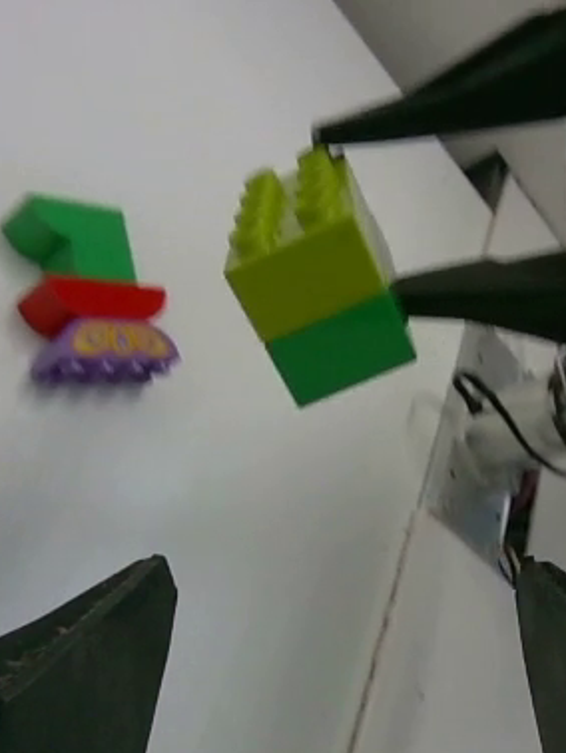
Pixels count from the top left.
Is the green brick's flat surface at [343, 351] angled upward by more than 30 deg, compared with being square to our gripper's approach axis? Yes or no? no
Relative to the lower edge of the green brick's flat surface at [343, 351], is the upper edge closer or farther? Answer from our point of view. closer
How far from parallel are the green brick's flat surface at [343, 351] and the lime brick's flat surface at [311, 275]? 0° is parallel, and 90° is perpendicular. 0 deg
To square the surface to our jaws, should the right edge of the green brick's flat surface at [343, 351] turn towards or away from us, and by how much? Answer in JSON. {"turn": "towards", "degrees": 4}
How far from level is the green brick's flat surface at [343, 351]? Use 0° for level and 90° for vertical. 64 deg
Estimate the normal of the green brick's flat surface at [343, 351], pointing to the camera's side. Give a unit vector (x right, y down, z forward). (-0.03, 0.47, -0.88)
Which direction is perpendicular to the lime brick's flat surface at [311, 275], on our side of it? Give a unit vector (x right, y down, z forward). (-0.03, 0.47, -0.88)
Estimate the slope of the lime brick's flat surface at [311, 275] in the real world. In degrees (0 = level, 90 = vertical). 64 deg
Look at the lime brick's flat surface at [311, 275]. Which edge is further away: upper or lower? lower
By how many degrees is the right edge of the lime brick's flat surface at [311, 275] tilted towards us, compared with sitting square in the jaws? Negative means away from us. -3
